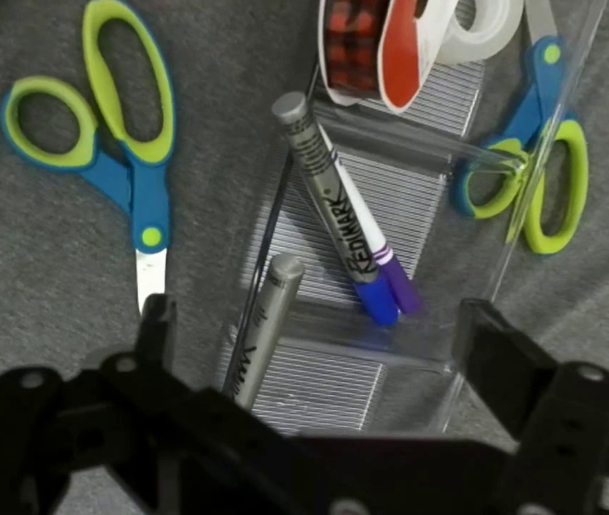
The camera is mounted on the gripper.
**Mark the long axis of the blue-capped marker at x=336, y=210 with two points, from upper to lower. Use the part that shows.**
x=285, y=94 and x=387, y=325

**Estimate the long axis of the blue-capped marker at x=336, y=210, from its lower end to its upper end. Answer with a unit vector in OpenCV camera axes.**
[-0.32, -0.59, -0.74]

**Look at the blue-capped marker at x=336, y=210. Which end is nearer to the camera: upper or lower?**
the upper end

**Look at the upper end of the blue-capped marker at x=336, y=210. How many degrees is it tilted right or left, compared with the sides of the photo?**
24° left

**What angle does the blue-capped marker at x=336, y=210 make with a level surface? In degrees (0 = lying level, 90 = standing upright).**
25°

